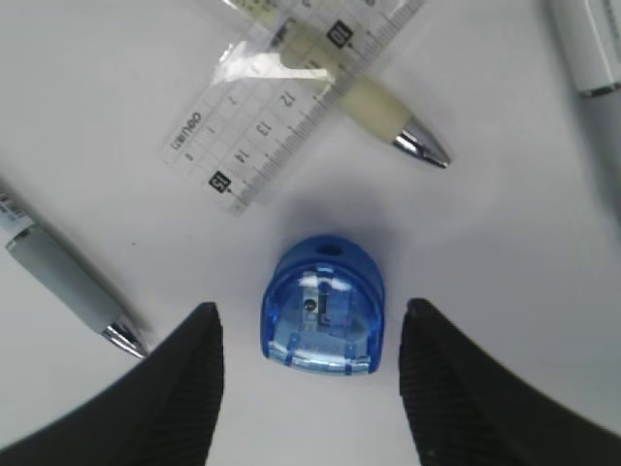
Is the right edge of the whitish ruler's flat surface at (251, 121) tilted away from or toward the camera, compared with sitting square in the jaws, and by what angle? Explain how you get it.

Normal (right, down, forward): [-0.13, 0.36, -0.92]
Line between the fingertips: [1.00, -0.01, 0.02]
Result: 9° toward

